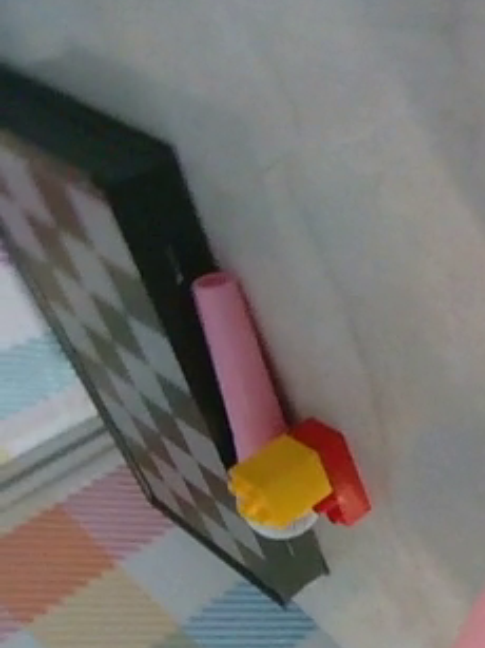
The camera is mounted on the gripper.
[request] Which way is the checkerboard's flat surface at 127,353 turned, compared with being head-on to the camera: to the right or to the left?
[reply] left
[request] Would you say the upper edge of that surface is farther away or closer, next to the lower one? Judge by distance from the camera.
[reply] closer
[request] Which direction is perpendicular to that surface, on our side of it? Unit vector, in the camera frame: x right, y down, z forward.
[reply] (-0.79, 0.49, -0.36)
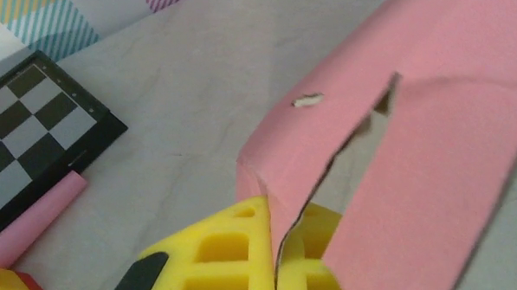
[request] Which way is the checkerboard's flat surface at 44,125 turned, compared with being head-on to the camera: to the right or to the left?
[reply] left
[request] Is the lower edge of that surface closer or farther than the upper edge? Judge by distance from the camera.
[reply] closer
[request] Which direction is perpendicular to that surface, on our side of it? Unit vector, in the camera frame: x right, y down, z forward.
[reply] (-0.20, -0.44, -0.87)
